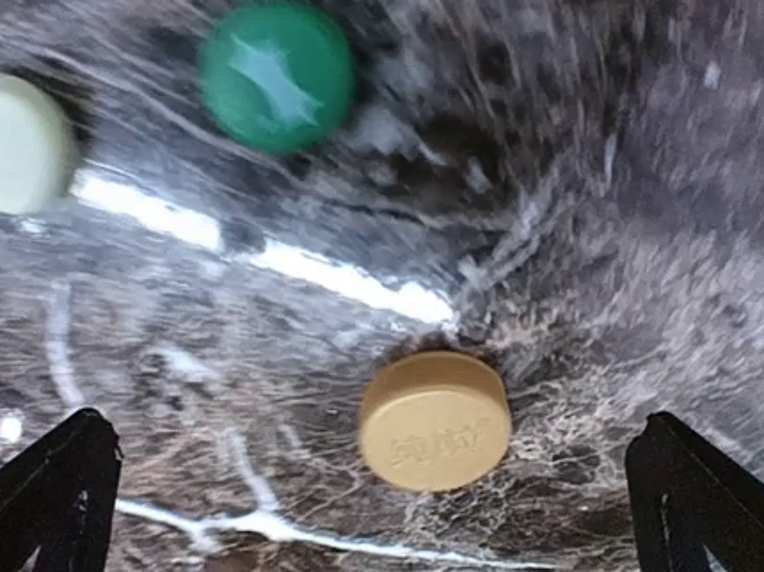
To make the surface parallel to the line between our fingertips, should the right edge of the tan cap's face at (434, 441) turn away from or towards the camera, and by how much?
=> Turn it away from the camera by 1 degree
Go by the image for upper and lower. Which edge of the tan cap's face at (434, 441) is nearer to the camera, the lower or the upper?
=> Upper
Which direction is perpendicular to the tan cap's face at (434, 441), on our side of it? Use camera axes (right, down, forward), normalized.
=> x=-0.01, y=0.47, z=-0.88
